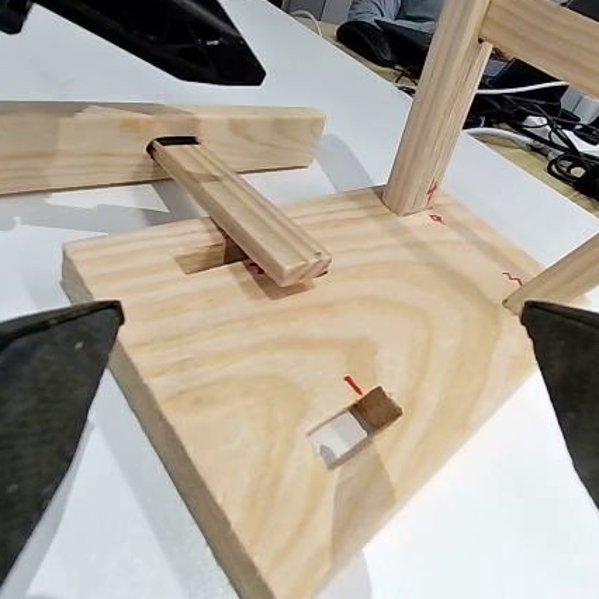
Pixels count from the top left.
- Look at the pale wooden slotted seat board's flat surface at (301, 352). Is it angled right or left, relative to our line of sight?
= Right
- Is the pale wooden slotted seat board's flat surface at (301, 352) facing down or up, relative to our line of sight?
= Up
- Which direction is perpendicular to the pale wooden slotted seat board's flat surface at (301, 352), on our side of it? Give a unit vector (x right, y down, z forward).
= (0.27, -0.68, -0.68)
